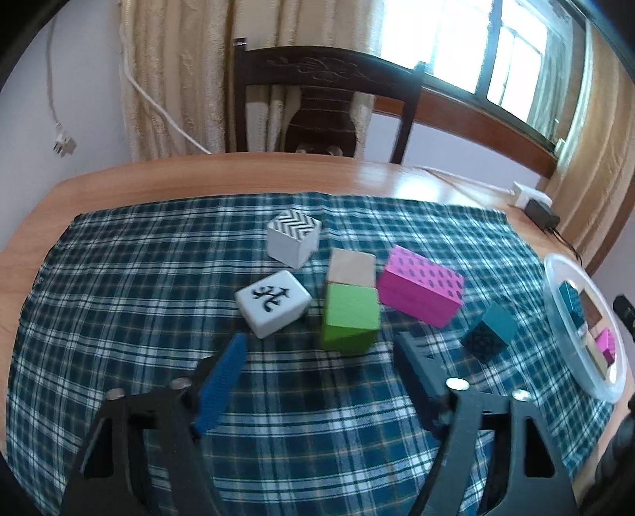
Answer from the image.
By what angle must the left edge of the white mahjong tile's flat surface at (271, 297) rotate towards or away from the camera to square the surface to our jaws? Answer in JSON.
{"turn": "away", "degrees": 6}

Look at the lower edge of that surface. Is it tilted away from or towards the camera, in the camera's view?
towards

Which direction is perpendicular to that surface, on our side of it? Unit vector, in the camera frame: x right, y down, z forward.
[0.12, -0.71, -0.69]

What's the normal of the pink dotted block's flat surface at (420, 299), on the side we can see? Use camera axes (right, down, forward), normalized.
[-0.44, 0.56, -0.70]

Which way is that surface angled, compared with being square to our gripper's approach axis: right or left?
left

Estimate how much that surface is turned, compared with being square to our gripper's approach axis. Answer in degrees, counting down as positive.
26

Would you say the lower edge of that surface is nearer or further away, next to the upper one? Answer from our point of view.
further away

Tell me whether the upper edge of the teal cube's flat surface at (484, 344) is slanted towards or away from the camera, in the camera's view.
towards

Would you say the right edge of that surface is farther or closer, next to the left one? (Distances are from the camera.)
closer

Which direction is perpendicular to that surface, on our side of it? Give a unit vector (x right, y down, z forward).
[-0.74, 0.38, -0.56]

